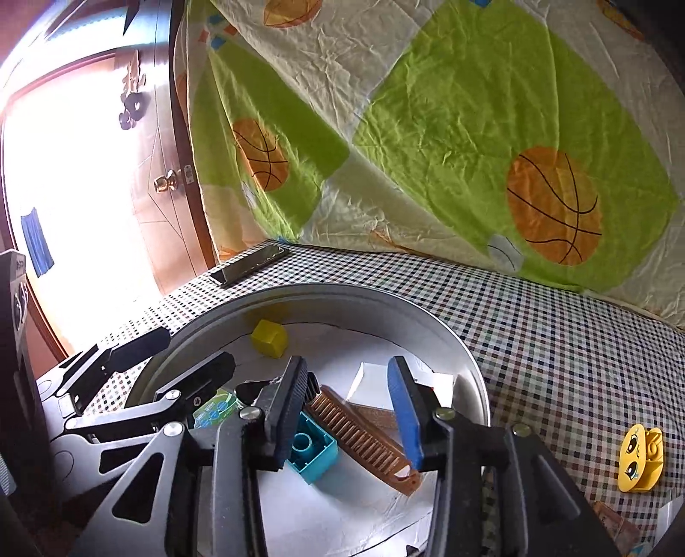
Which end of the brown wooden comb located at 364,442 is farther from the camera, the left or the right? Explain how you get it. Ends: right 418,487; left 313,393
Axis, left to right (right, down, forward): (0.65, 0.36, -0.67)
Result: Left
